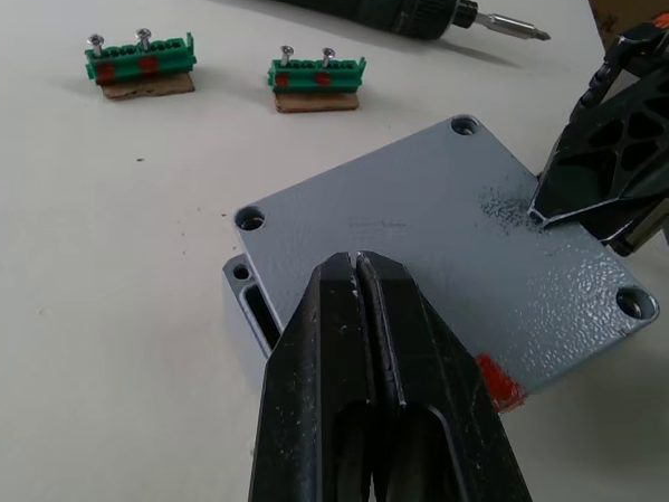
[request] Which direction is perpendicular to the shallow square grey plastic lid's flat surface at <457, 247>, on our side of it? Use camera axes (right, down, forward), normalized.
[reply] x=0.01, y=-0.51, z=-0.86
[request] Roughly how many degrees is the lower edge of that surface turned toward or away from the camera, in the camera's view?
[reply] 32 degrees toward the camera
